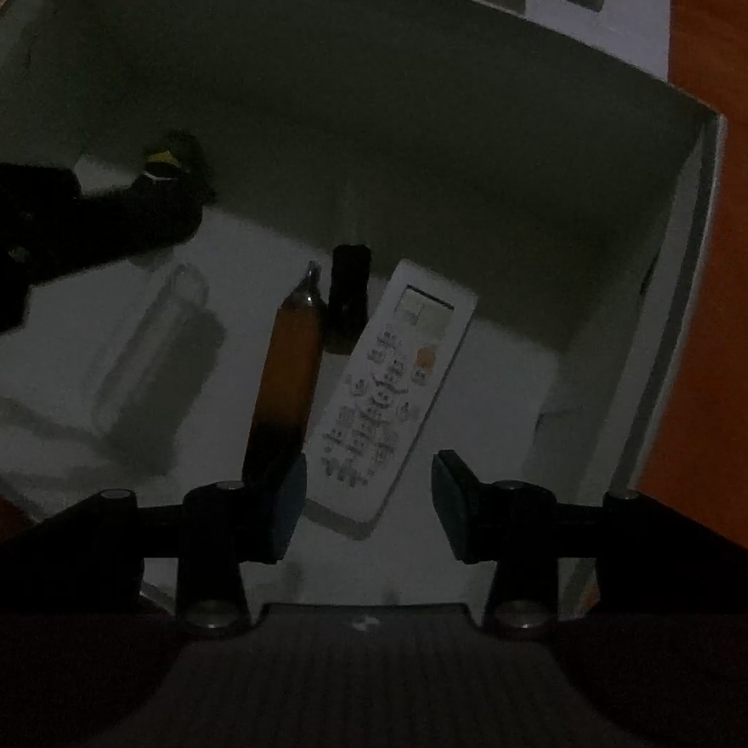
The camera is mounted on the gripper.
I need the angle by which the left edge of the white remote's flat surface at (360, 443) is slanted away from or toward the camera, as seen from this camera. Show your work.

Normal (right, down, forward): x=0.04, y=-0.12, z=-0.99
Result: Toward by 1 deg

